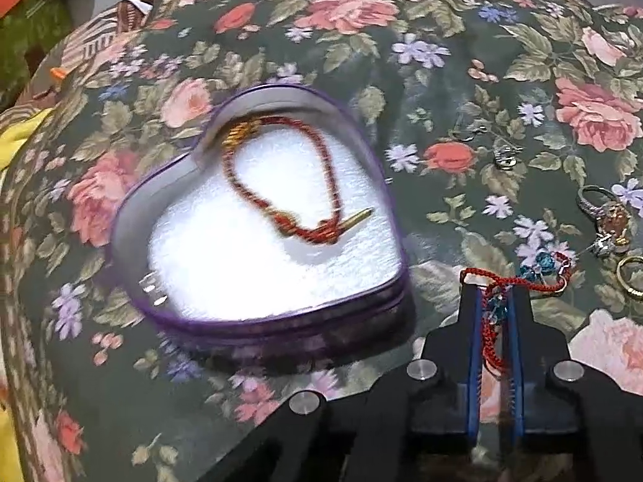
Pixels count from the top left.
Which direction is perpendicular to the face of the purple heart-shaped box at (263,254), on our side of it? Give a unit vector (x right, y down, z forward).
x=-0.19, y=-0.60, z=-0.78
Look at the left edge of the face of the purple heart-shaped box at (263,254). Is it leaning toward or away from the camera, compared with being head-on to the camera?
Away from the camera.
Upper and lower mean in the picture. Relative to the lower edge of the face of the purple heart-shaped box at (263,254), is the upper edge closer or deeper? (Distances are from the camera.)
Deeper.
